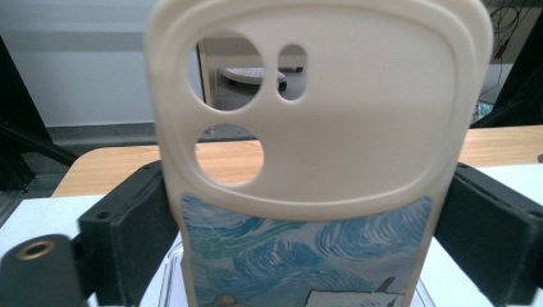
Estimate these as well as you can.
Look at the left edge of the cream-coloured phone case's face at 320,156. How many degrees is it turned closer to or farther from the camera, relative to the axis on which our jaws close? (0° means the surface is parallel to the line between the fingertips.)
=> closer to the camera by 2 deg
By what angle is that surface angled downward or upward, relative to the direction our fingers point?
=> downward by 3 deg
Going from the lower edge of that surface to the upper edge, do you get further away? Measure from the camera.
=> no
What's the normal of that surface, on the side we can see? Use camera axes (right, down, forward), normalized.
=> [0.03, 0.35, -0.94]
